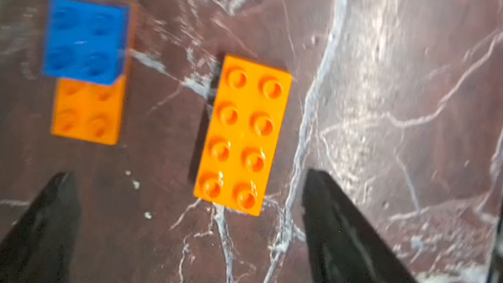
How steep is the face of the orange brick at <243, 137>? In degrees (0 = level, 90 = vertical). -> 0°.
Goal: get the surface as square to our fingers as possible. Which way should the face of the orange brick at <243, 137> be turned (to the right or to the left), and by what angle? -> Turn it 5° right.
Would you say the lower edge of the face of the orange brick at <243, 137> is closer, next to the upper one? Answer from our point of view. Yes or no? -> No.
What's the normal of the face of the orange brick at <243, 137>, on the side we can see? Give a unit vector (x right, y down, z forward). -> x=0.06, y=0.37, z=-0.93
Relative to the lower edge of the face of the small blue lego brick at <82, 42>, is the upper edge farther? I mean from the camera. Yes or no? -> No.
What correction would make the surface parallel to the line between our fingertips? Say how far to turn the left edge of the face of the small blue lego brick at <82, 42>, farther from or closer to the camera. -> Turn it 5° closer to the camera.
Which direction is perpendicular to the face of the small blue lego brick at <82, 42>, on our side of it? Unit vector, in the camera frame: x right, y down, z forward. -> x=0.07, y=0.38, z=-0.92
